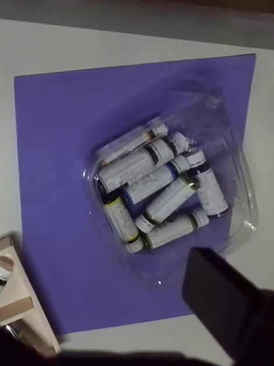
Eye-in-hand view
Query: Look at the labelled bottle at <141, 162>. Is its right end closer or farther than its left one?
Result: Farther
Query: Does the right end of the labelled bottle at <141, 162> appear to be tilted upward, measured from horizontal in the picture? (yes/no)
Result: Yes
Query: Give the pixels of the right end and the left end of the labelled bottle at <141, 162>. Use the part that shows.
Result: <186, 138> and <99, 184>
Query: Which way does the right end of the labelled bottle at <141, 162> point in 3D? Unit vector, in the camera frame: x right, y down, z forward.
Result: [0.83, -0.45, 0.32]
